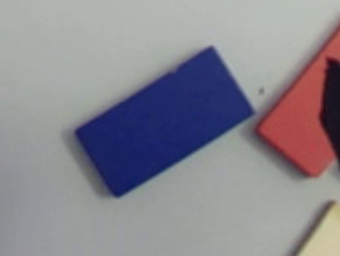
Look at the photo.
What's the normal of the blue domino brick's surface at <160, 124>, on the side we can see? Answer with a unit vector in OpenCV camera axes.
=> (0.01, 0.09, -1.00)
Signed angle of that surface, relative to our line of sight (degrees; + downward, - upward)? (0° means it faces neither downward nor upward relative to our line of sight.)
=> 5
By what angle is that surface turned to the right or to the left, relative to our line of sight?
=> 0°.
